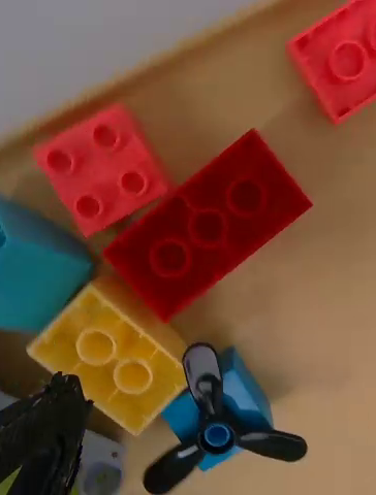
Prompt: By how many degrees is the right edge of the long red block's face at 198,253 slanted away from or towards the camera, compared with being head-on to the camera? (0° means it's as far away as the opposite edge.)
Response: Towards by 7°

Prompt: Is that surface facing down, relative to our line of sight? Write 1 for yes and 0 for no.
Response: 1

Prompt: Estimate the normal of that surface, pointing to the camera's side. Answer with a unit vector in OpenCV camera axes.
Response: (-0.14, 0.15, -0.98)

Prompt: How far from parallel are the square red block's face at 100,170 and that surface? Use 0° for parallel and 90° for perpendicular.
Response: 2°

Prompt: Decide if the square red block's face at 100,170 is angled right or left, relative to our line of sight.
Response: Left

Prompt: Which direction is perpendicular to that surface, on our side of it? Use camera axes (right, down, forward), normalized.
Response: (-0.12, 0.17, -0.98)

